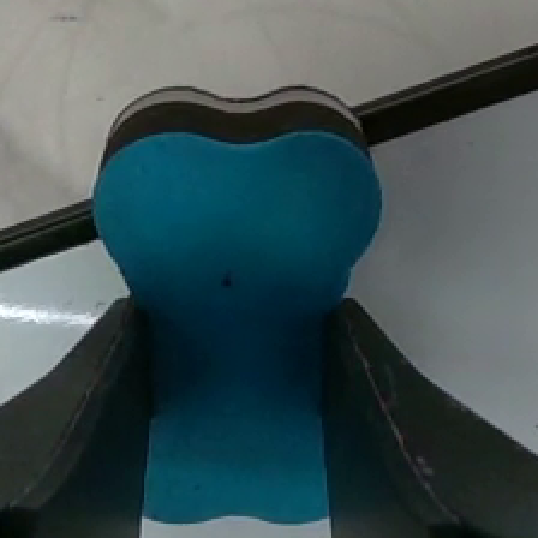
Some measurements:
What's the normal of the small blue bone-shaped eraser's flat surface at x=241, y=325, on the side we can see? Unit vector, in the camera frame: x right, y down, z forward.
(0.03, 0.53, -0.85)
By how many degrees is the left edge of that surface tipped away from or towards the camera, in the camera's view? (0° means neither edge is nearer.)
0°
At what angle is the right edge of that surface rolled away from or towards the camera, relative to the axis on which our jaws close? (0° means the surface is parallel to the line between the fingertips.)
1° away from the camera
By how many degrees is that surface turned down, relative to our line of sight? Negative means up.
35
